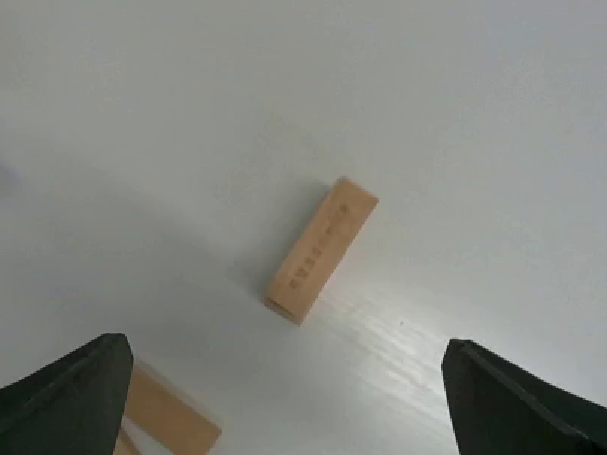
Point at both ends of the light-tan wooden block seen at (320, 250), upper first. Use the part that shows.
(359, 186) and (280, 314)

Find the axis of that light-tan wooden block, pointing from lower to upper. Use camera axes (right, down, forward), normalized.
[0.52, -0.83, 0.22]

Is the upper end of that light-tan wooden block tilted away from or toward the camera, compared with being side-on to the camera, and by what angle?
Away from the camera by 12°

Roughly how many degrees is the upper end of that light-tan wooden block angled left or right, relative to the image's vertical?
Right by 32°

